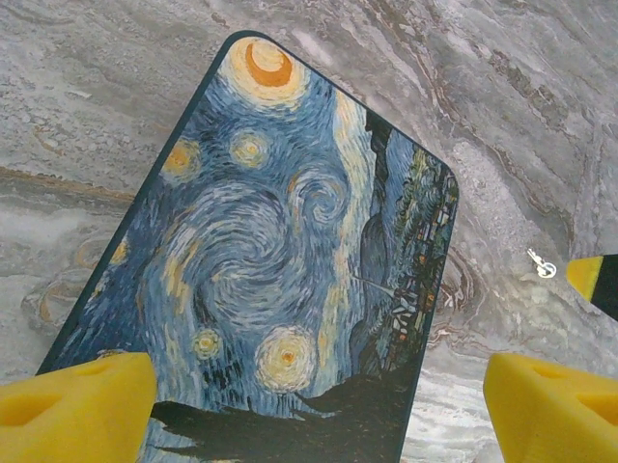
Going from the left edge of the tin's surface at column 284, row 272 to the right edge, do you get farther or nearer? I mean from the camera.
Farther.
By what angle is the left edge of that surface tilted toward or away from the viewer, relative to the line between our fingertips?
Toward by 29°.
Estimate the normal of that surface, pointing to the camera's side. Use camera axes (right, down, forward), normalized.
(0.47, -0.16, -0.87)
